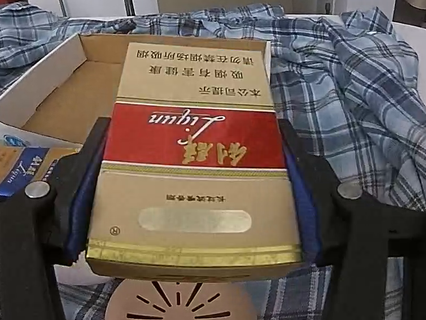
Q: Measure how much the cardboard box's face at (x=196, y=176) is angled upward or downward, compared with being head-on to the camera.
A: upward by 30°
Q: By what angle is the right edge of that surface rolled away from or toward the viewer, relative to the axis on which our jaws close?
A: away from the viewer by 4°
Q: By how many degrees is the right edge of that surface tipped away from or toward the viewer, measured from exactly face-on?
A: away from the viewer by 6°
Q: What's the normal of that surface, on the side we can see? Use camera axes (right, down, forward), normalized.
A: x=0.12, y=-0.55, z=-0.83
